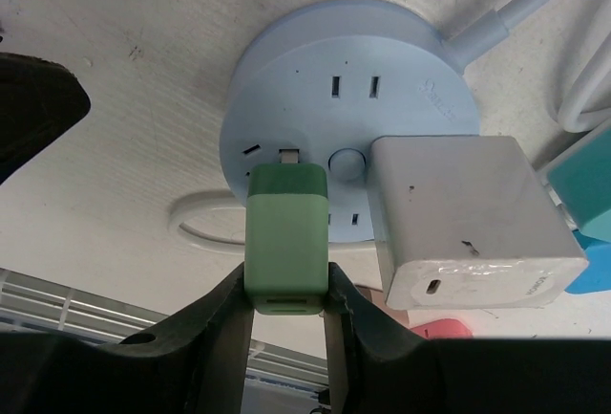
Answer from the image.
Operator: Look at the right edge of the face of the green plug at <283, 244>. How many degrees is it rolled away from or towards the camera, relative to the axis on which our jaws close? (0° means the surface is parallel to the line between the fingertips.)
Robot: 2° towards the camera
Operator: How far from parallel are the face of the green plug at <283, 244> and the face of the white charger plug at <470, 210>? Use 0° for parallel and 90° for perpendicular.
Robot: 26°
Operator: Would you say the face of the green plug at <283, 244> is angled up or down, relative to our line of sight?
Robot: up
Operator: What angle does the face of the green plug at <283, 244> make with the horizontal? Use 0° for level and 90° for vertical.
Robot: 63°
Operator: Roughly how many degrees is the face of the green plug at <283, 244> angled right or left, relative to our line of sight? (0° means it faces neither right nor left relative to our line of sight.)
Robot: 6° left
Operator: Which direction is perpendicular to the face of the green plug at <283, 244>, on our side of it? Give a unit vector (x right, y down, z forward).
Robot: (-0.04, -0.27, -0.96)
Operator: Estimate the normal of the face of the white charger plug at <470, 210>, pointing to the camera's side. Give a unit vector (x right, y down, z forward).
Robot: (-0.02, -0.67, -0.74)
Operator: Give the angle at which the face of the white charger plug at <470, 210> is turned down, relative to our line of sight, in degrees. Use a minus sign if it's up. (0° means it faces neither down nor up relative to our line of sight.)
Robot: -44
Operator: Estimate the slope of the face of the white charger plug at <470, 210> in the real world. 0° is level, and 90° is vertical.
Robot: 89°
